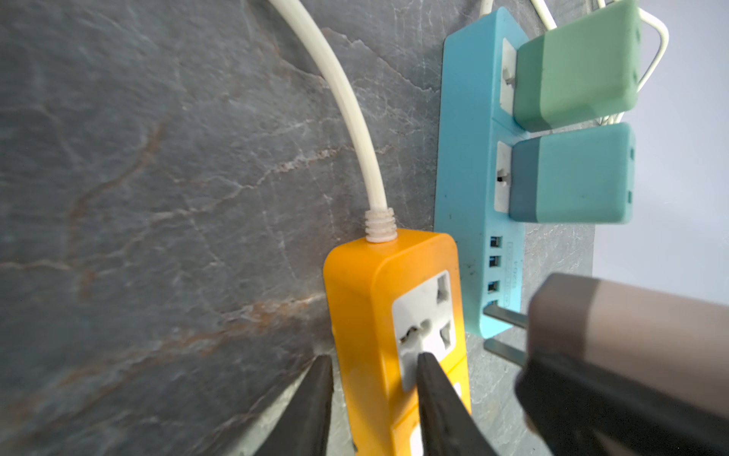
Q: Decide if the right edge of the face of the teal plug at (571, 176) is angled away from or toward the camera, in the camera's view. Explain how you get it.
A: Normal (right, down, forward): [-0.78, -0.02, -0.62]
Result: Toward
